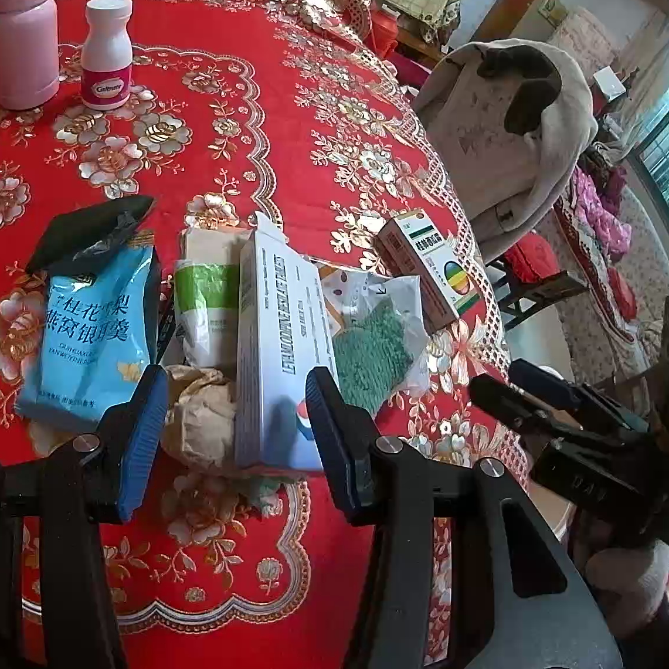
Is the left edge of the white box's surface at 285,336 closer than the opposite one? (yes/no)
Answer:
Yes.
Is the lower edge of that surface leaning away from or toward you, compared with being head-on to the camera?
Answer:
Toward.
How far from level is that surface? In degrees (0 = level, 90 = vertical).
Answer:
20°.
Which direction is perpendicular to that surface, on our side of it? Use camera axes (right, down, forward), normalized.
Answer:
[0.72, -0.40, -0.57]
